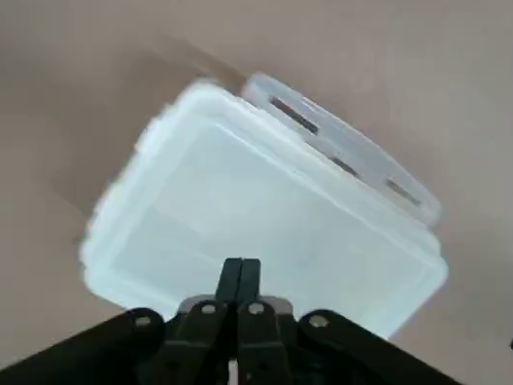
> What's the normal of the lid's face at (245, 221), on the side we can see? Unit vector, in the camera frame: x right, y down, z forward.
[0.00, 0.61, -0.79]
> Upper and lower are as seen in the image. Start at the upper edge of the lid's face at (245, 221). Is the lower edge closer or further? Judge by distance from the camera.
Further
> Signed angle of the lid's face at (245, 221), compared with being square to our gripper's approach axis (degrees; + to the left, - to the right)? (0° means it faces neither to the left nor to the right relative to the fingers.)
-2
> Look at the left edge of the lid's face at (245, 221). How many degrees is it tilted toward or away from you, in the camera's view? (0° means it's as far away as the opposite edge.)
2 deg away
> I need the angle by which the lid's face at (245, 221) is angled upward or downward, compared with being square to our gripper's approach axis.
25 deg down
